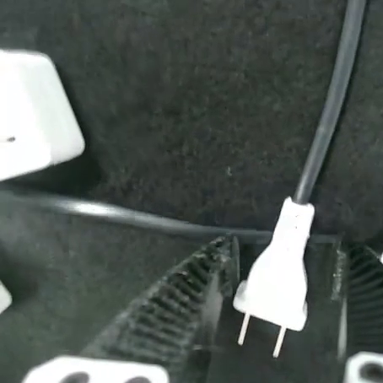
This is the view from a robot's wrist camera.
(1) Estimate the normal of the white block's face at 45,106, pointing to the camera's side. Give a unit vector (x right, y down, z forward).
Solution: (0.88, -0.18, -0.44)
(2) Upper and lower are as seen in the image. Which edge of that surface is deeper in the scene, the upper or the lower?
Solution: upper
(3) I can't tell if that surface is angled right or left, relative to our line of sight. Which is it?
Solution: right
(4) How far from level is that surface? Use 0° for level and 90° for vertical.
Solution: 84 degrees
